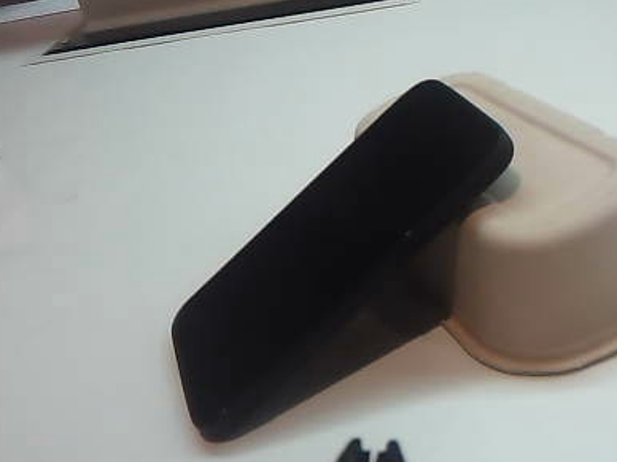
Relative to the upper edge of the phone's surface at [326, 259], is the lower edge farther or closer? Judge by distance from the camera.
Closer.
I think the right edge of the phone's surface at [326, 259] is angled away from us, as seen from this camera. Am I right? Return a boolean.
False
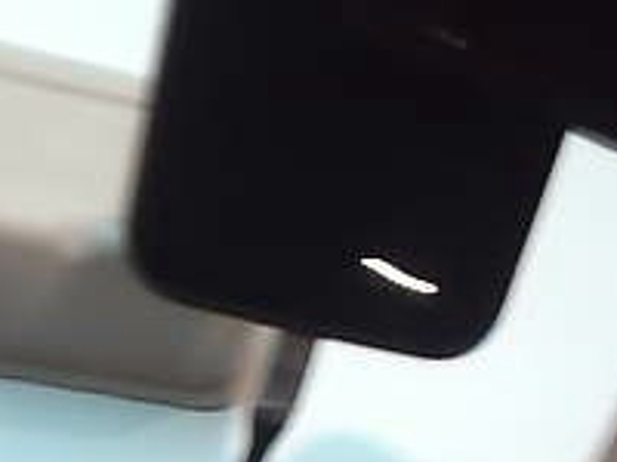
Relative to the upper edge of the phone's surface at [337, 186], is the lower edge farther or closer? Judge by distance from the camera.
Farther.
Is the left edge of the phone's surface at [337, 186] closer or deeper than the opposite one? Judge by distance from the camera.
Closer.
